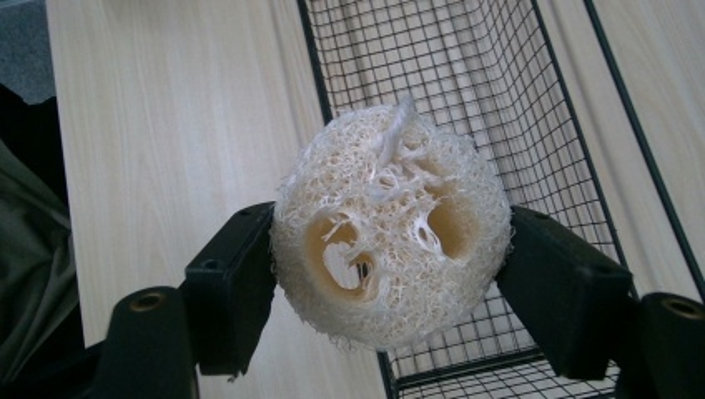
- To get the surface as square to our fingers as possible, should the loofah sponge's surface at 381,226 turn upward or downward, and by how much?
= Turn it down by 19 degrees.
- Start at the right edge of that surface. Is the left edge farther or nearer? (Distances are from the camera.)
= Nearer.
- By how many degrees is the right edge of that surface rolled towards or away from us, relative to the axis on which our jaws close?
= Away by 4 degrees.
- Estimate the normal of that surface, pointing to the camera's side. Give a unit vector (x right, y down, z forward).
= (0.07, -0.02, -1.00)
